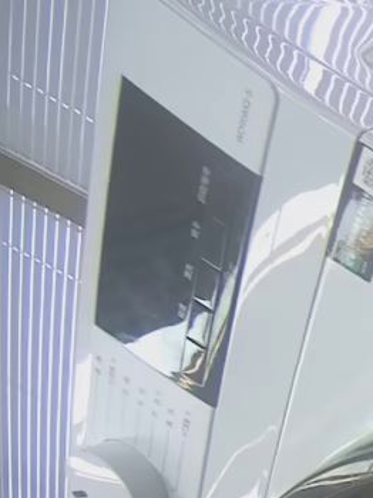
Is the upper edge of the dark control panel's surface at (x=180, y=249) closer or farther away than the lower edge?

Closer.

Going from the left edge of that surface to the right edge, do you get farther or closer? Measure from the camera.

Closer.

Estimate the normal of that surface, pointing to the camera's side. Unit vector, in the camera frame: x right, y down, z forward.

[-0.73, 0.21, -0.65]

